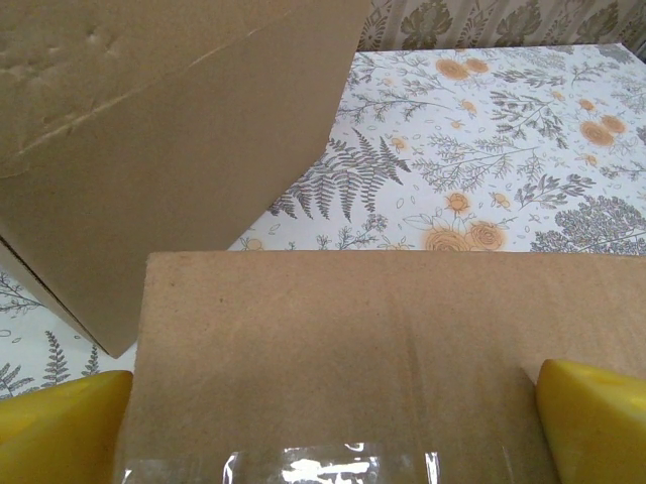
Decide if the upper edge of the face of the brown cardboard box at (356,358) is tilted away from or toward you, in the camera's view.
away
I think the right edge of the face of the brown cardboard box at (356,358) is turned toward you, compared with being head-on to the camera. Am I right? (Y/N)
N
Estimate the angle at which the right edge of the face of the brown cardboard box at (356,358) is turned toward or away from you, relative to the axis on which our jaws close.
11° away
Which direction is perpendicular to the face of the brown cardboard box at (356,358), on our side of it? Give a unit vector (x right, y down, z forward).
[0.17, -0.55, -0.82]
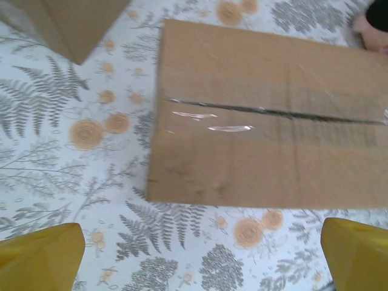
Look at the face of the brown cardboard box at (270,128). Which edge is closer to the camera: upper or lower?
lower
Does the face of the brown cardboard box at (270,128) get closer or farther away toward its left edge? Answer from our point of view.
closer
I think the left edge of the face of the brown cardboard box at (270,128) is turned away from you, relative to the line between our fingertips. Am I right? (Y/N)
N
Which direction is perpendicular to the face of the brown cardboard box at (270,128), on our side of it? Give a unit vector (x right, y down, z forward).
[0.19, -0.21, -0.96]
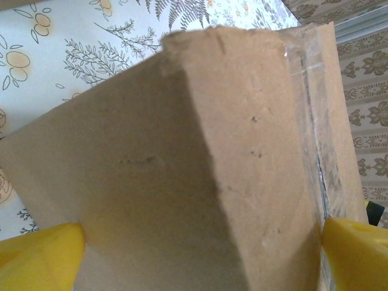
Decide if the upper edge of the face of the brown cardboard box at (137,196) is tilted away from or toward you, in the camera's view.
toward
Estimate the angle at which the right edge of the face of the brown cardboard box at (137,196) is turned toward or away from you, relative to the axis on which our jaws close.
31° toward
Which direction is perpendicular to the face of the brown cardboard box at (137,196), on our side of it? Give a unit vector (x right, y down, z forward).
[-0.52, 0.37, -0.77]
